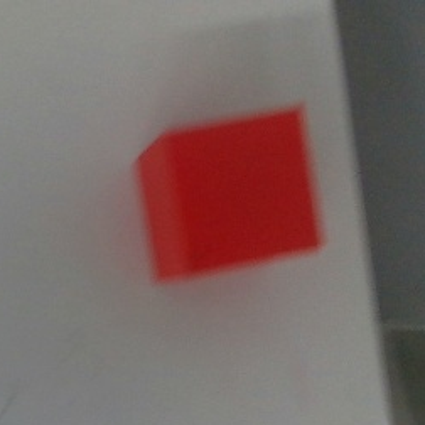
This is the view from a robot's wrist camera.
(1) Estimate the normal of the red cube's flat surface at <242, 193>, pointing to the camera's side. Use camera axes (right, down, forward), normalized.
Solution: [0.30, -0.09, -0.95]
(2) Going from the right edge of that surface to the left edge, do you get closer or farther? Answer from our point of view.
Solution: closer
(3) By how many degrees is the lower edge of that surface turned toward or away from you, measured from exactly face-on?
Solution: toward me by 7°
